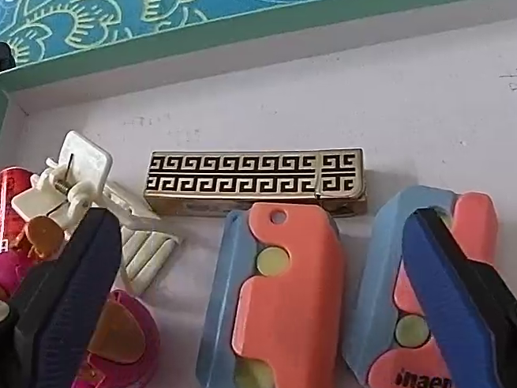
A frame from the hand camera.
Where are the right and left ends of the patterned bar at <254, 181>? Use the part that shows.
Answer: <364, 173> and <144, 187>
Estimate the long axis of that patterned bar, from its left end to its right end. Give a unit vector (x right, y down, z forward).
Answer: (0.98, -0.06, -0.17)
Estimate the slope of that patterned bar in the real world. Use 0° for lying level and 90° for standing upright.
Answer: 2°
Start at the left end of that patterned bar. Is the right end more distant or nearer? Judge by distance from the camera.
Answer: nearer
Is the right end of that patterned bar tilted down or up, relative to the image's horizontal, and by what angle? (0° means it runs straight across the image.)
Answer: 4° up
